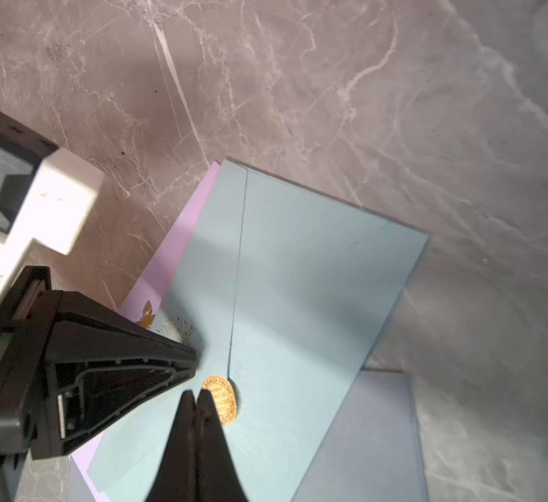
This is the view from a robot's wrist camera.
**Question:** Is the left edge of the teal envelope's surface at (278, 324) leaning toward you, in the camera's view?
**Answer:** no

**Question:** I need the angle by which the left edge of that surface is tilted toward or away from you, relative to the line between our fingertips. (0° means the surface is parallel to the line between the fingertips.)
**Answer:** 26° away from me

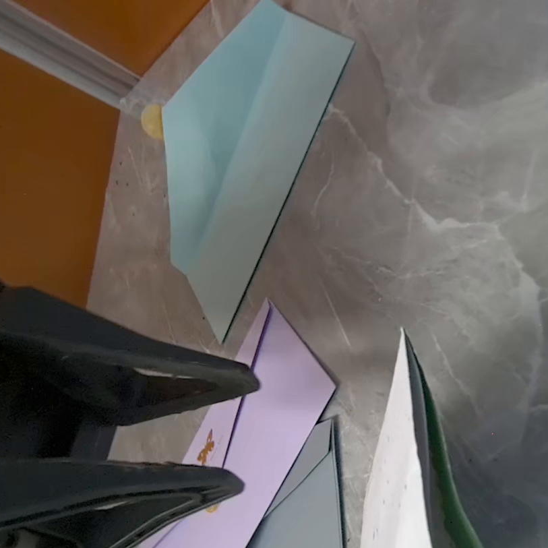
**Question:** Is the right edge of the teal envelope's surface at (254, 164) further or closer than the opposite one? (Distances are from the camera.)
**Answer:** closer

